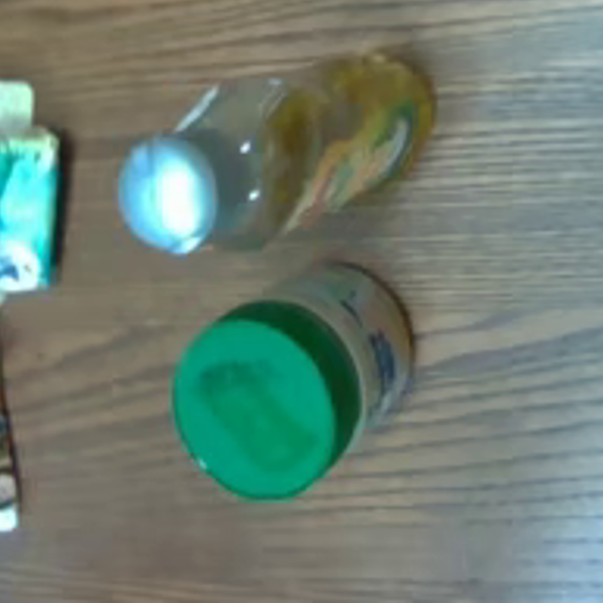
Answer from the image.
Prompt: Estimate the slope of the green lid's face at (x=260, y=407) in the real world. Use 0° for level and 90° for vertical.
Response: 1 degree

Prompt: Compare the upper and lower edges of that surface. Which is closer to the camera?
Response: upper

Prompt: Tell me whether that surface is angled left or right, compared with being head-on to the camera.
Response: left

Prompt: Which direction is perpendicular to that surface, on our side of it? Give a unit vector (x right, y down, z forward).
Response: (-0.42, 0.26, -0.87)

